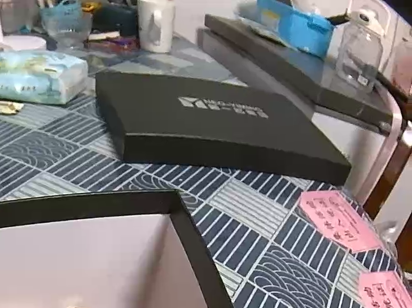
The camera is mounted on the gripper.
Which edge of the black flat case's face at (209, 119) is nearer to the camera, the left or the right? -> left
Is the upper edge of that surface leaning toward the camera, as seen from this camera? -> no
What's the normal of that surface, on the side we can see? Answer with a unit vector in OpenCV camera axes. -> x=0.24, y=-0.84, z=-0.49
